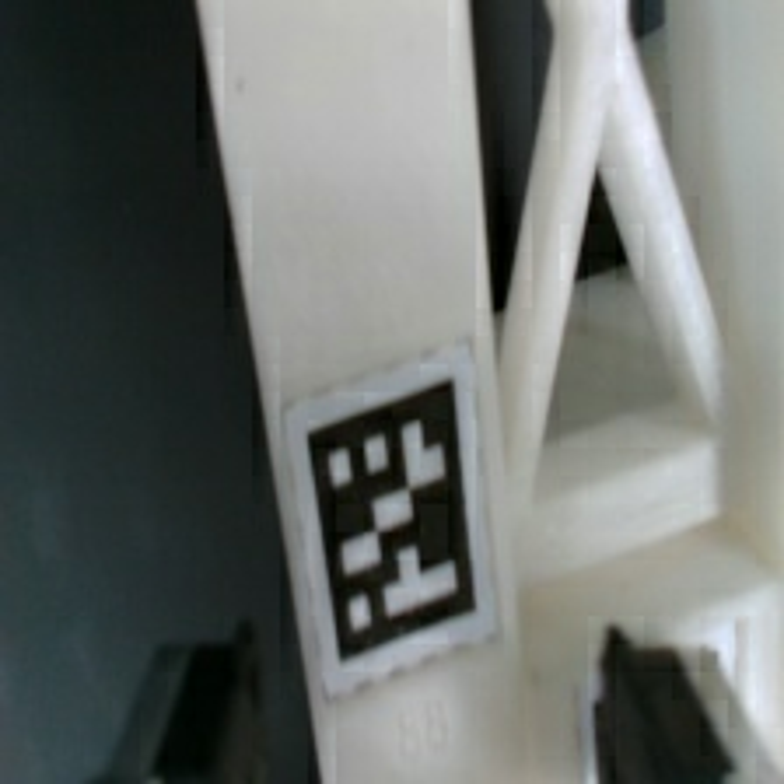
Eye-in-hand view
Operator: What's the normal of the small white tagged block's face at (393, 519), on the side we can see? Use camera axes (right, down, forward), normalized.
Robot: (0.07, 0.28, -0.96)
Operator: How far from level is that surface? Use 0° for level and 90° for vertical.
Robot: 3°
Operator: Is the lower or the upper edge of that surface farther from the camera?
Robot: Lower
